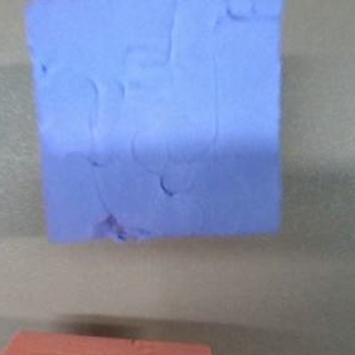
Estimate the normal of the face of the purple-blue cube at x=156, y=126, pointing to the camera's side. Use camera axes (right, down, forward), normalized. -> x=0.09, y=0.01, z=-1.00
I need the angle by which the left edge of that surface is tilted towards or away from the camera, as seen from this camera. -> 3 degrees towards.
